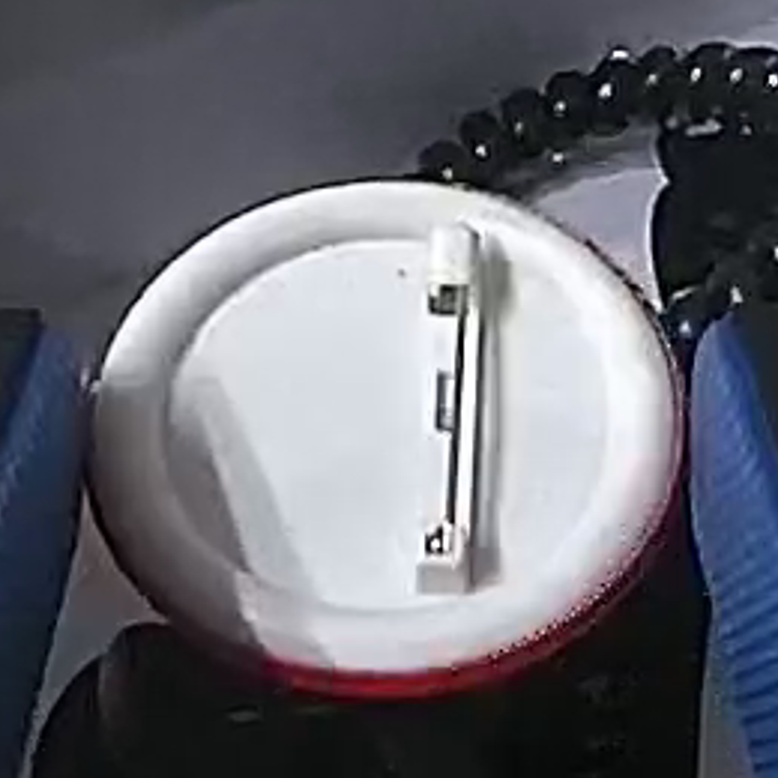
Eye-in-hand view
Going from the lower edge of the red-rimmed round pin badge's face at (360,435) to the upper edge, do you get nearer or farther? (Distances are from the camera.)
farther
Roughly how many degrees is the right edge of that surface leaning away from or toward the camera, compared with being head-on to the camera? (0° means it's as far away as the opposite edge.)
toward by 1 degree
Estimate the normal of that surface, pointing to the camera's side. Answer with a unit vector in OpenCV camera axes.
(-0.01, -0.45, -0.89)
